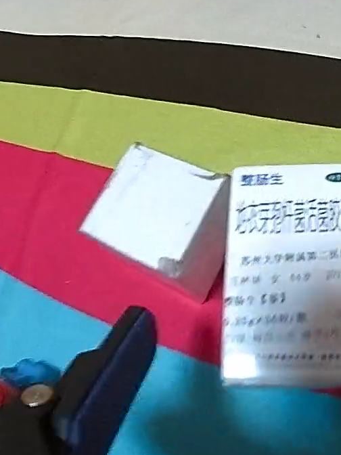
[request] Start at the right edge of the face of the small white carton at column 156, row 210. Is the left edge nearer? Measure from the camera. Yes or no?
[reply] No
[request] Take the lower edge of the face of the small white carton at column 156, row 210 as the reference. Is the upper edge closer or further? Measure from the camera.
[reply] Further
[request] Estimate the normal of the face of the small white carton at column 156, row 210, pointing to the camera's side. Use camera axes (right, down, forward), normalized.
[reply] [-0.39, -0.35, -0.85]
